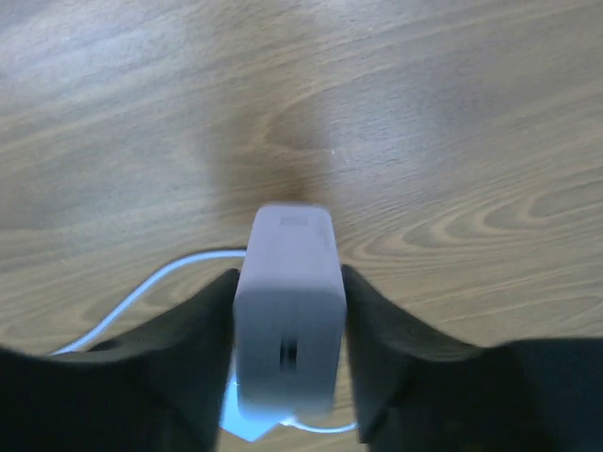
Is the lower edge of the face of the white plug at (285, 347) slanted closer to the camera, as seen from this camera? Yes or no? No
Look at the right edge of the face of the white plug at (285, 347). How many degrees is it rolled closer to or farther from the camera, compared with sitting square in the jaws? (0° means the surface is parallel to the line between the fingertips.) Farther by 2°
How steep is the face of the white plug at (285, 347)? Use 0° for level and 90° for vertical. 11°
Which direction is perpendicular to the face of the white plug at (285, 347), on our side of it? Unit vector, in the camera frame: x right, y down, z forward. x=0.03, y=0.30, z=-0.95
